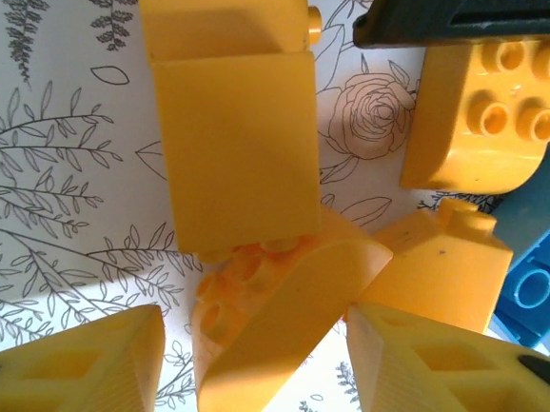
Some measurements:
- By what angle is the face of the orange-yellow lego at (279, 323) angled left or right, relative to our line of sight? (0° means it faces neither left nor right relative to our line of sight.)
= 16° right.
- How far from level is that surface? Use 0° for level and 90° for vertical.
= 4°.
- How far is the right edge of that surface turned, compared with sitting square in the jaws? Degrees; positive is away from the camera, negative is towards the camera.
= 9
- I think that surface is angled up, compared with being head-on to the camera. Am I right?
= No.
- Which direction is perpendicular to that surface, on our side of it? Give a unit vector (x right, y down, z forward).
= [0.22, 0.34, -0.91]
